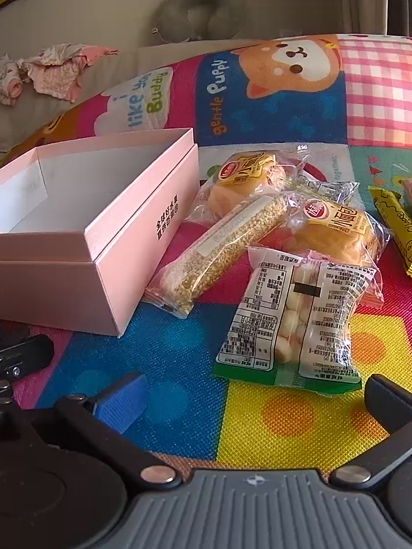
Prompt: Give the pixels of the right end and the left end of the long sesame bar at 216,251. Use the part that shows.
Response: 281,193 and 153,311

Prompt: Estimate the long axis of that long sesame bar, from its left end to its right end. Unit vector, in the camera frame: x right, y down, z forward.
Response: (0.72, -0.67, 0.18)

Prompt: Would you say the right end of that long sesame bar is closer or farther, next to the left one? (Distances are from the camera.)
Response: farther

